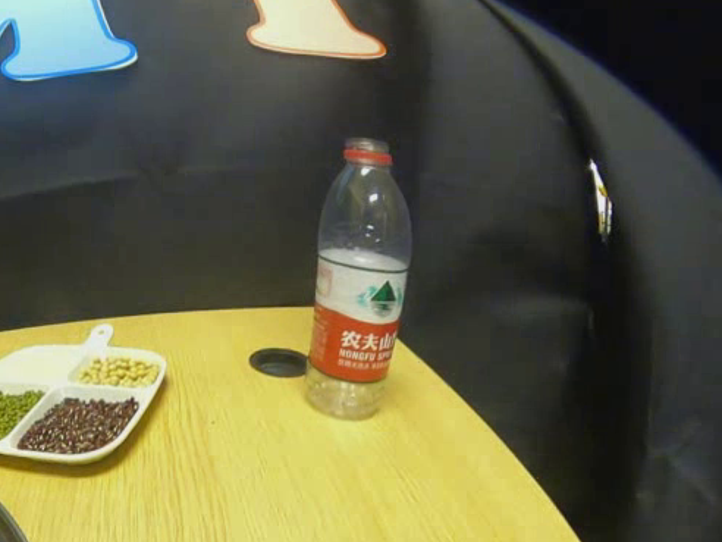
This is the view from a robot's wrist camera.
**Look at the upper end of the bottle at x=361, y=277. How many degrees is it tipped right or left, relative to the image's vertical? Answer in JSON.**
{"direction": "right", "degrees": 6}

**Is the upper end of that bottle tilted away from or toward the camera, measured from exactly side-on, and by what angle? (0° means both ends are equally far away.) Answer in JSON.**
{"direction": "toward", "degrees": 7}

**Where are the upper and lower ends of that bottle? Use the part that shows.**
x=365, y=138 and x=337, y=417

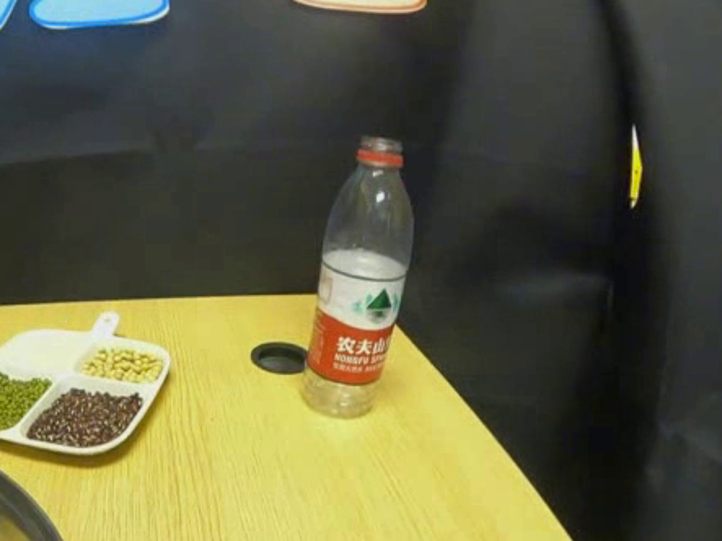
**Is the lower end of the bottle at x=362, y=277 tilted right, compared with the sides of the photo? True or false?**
False.

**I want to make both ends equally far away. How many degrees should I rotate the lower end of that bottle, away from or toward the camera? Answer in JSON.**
{"turn": "toward", "degrees": 11}

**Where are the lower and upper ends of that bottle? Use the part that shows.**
x=333, y=415 and x=379, y=137

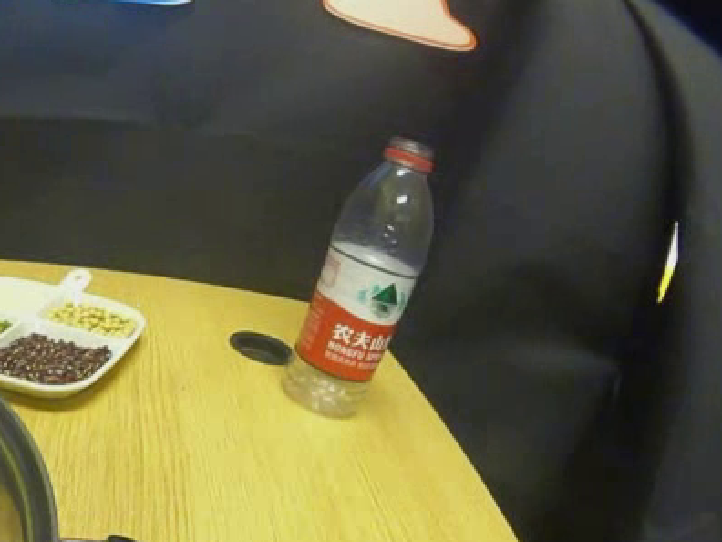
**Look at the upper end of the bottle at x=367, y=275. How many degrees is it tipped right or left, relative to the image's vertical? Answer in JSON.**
{"direction": "right", "degrees": 20}

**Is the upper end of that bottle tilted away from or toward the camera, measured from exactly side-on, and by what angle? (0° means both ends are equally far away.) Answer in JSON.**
{"direction": "toward", "degrees": 5}

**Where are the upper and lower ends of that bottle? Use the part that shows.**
x=410, y=139 and x=311, y=410

